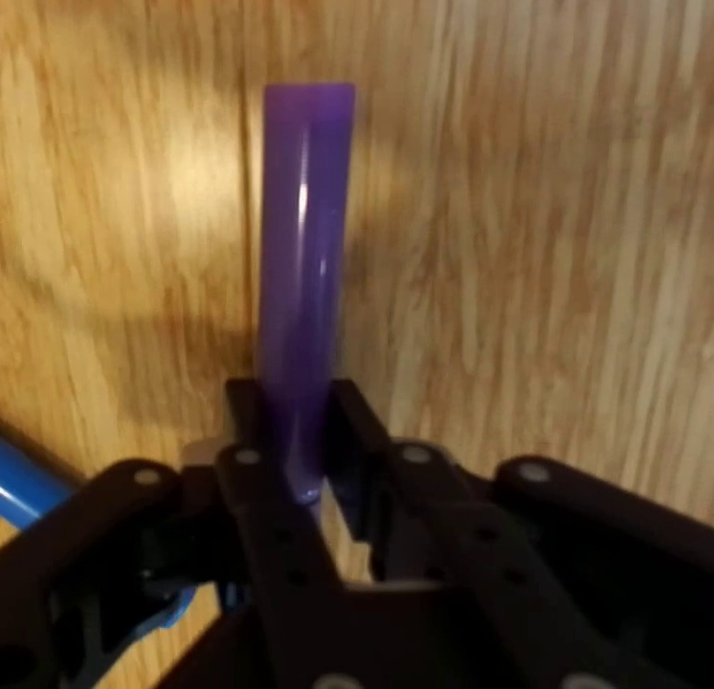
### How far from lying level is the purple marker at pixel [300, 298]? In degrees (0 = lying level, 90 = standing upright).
5 degrees

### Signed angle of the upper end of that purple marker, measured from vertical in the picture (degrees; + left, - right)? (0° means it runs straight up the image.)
-2

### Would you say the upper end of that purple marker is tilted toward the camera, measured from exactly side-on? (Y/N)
Y

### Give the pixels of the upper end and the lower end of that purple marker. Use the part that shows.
[309, 83] and [291, 502]

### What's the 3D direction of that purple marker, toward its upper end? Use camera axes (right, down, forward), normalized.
x=0.07, y=-0.93, z=-0.37

